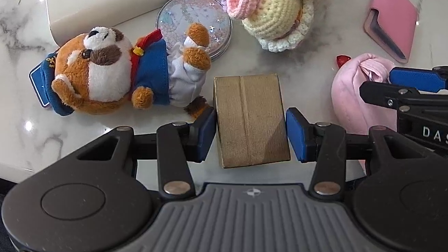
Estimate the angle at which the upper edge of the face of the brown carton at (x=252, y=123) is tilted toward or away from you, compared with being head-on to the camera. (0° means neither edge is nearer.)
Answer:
away from me by 8 deg
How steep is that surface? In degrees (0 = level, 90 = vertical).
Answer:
7 deg
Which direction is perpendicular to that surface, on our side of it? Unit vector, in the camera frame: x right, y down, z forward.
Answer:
x=0.04, y=-0.12, z=-0.99
